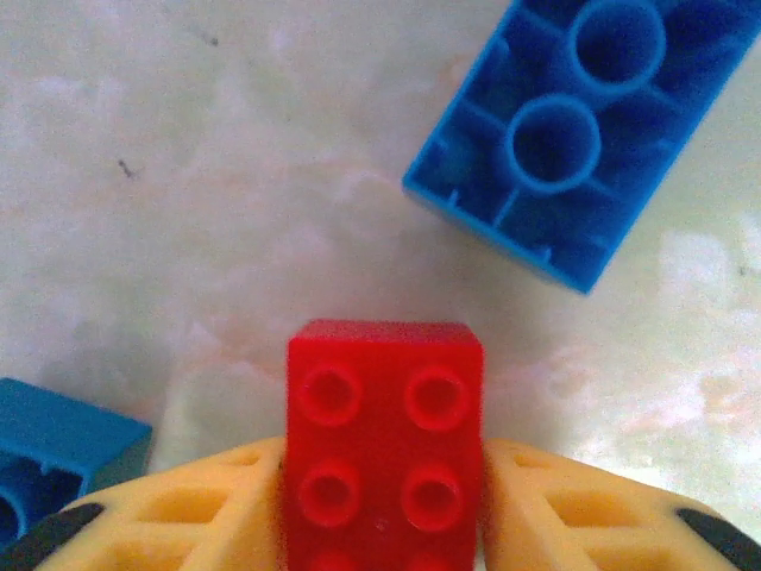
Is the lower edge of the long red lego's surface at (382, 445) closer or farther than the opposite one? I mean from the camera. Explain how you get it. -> Normal (right, down, forward): x=-0.02, y=0.11, z=-0.99
Result: farther
